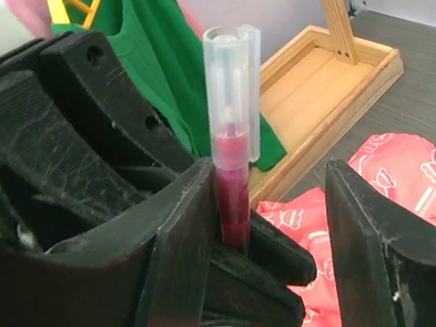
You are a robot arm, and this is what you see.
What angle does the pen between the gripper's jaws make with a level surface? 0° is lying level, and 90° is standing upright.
67 degrees.

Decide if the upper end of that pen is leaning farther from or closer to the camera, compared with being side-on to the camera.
Closer.

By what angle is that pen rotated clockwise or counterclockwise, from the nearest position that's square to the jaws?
4 degrees CW.

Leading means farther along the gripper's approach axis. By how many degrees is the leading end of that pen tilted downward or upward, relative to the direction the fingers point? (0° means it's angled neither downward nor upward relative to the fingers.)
73 degrees up.

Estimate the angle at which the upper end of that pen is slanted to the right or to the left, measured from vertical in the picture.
0 degrees.

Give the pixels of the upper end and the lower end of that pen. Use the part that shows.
(234, 25) and (232, 254)

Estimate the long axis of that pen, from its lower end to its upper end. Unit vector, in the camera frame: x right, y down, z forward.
[-0.02, -0.77, -0.64]

